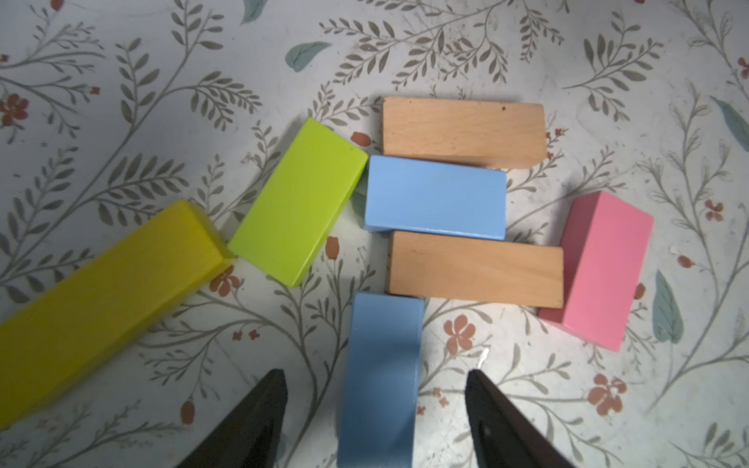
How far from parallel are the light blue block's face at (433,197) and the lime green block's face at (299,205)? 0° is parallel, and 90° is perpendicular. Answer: 1 degree
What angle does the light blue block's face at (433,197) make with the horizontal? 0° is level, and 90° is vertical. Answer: 0 degrees
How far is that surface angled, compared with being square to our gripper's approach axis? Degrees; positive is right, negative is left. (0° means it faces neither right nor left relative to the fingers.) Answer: 7
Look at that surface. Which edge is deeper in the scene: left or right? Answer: right
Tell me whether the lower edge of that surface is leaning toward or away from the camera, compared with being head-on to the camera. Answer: toward
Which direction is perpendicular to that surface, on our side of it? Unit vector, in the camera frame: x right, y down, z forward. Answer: x=0.10, y=-0.11, z=-0.99
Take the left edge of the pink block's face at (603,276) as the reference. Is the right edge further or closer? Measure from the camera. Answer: further
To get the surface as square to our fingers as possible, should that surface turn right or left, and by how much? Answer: turn it 7 degrees left
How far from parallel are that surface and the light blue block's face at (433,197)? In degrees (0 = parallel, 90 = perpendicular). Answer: 0 degrees
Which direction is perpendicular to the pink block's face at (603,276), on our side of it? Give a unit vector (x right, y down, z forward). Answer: x=0.10, y=-0.12, z=-0.99
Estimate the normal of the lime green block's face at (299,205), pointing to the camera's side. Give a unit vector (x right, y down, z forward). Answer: x=0.10, y=-0.12, z=-0.99
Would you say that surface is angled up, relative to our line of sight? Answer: yes
